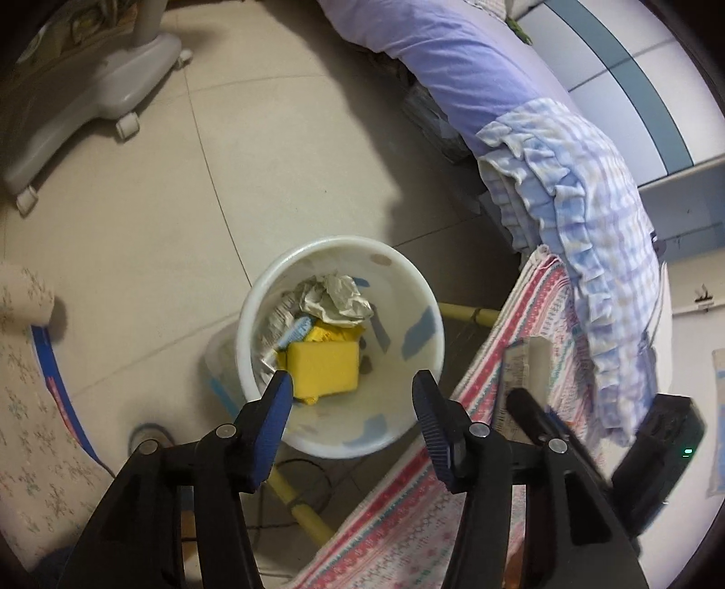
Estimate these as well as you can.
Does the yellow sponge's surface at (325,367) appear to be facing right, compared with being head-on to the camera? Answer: yep
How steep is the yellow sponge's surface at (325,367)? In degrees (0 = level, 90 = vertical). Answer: 13 degrees
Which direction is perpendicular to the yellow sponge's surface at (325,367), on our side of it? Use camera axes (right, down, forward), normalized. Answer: (0.63, -0.17, -0.76)
